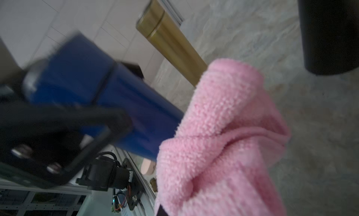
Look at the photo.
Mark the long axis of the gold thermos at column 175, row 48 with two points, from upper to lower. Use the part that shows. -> column 143, row 10 and column 201, row 79
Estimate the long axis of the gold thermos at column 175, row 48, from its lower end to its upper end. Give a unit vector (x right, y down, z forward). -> [-0.64, -0.47, -0.61]
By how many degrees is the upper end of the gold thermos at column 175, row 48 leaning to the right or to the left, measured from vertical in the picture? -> Left by 40 degrees
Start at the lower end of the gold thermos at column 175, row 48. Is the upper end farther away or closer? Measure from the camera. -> Closer
